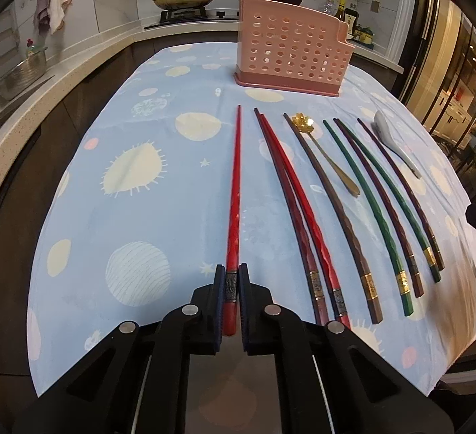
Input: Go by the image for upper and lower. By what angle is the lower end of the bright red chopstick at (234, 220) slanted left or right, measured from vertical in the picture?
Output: 3 deg left
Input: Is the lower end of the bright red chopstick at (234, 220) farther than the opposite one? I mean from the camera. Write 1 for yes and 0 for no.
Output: 0
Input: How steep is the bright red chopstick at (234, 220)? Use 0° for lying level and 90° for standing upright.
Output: 3 deg
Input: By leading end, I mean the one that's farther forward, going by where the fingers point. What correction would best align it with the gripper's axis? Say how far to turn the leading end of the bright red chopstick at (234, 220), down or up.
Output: turn it 42 deg down
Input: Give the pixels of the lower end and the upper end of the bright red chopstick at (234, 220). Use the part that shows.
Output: (228, 335) and (239, 105)
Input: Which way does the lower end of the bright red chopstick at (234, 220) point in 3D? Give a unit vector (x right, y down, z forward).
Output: [-0.03, 0.84, -0.54]
